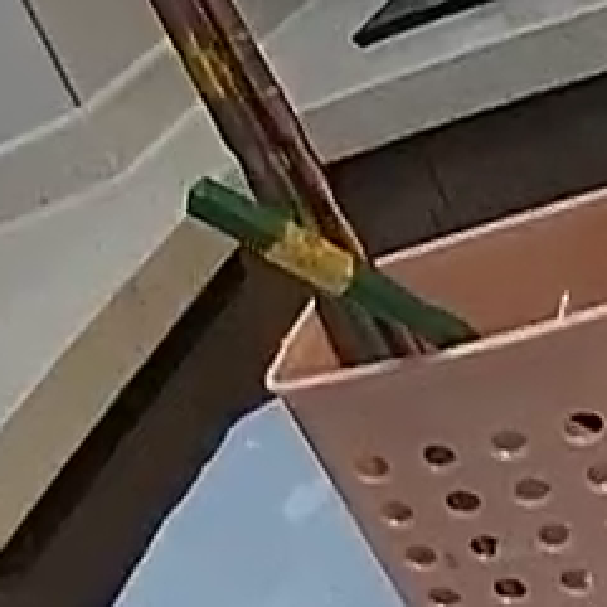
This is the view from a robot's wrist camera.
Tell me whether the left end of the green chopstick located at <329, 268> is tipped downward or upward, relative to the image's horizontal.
Up.
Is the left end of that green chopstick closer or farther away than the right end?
Closer.
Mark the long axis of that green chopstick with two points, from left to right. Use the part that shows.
<188, 191> and <471, 345>
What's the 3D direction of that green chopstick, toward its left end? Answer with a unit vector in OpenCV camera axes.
x=-0.83, y=-0.44, z=-0.33
